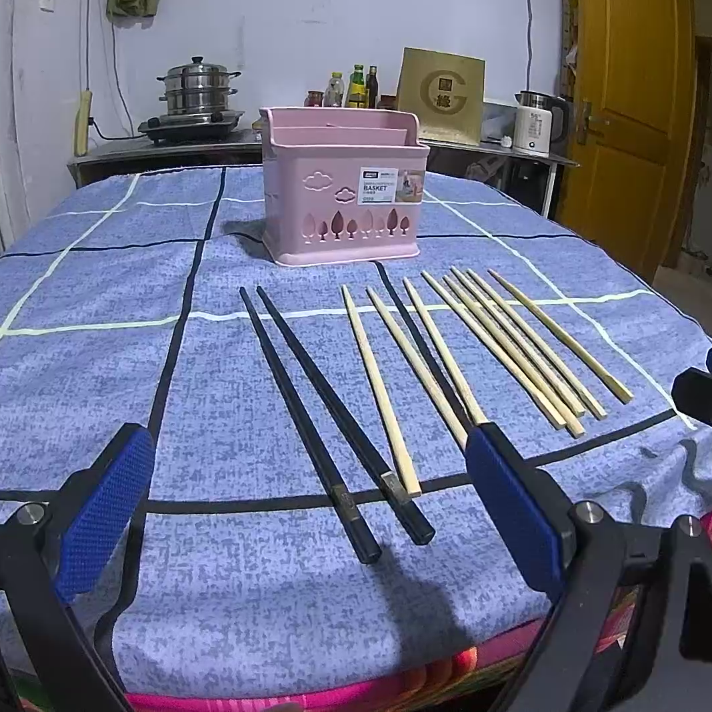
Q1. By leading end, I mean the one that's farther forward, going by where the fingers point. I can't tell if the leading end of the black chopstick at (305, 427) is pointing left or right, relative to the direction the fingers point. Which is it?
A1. Left.

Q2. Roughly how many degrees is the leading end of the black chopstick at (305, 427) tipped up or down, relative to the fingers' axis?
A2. 15 degrees up.

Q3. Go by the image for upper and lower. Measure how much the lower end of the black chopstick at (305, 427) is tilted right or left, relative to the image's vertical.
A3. 26 degrees right.

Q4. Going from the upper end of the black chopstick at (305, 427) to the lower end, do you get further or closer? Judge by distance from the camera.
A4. Closer.

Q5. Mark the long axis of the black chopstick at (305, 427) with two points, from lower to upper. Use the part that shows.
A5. (374, 562) and (241, 287)

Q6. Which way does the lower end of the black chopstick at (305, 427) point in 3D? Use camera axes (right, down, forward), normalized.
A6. (0.42, 0.56, -0.71)

